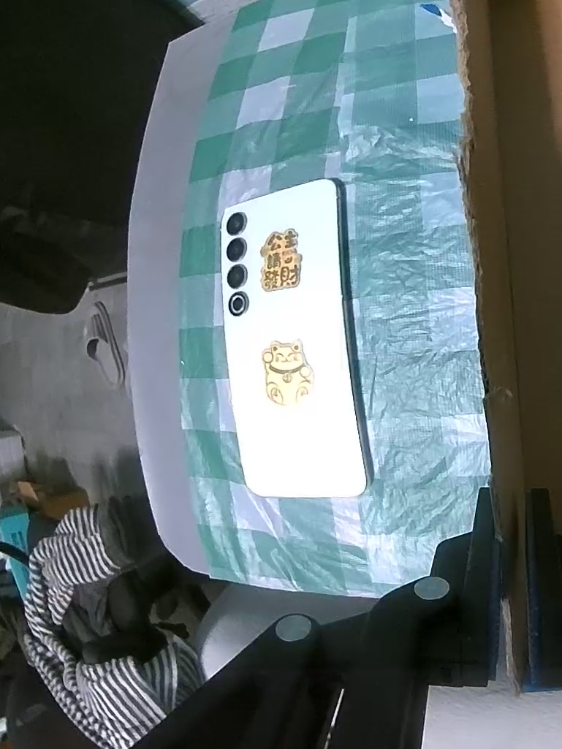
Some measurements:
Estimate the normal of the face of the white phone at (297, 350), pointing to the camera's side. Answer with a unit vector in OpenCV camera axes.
[-0.52, 0.10, -0.85]
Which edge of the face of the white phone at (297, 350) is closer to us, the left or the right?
the right edge
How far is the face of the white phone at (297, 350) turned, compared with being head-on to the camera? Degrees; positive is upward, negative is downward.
-3
